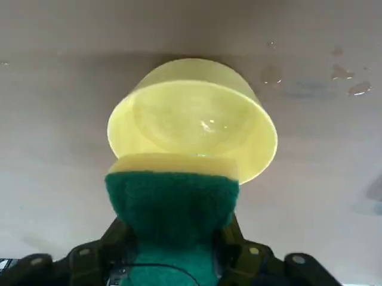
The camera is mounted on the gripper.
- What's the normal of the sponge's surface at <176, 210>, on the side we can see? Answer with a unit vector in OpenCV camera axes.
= [-0.03, 0.31, -0.95]
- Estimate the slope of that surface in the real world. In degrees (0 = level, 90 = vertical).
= 31 degrees.
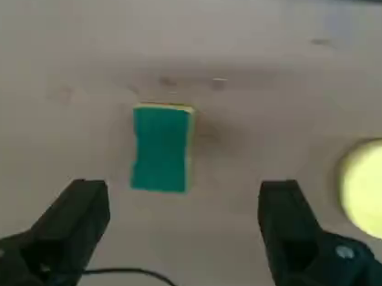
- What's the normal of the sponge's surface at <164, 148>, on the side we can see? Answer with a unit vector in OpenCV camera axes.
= [-0.13, 0.25, -0.96]
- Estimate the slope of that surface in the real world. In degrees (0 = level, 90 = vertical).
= 6 degrees.
